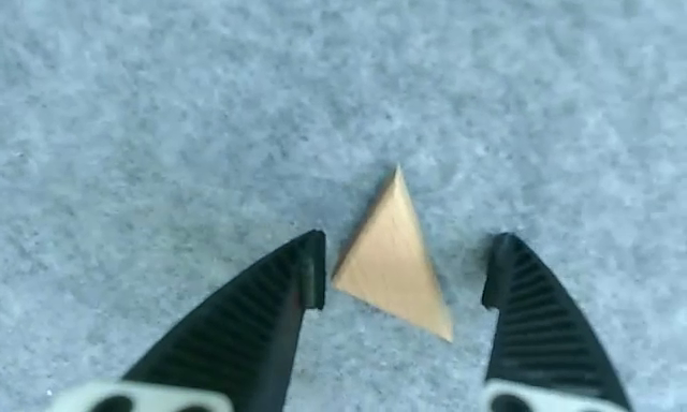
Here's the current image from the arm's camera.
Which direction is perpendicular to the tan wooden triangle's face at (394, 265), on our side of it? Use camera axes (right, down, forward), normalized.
x=-0.24, y=0.55, z=-0.80

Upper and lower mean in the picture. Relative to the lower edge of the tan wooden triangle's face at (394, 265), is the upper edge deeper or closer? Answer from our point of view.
closer

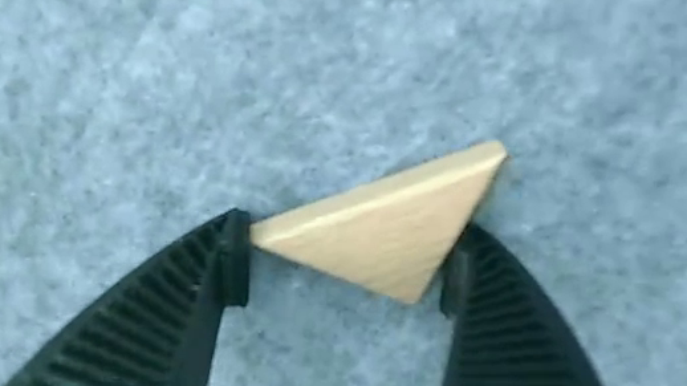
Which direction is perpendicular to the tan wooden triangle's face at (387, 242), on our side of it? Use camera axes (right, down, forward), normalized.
x=0.03, y=0.53, z=-0.85

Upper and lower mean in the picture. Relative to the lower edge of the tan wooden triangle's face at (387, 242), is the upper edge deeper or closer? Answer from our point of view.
closer

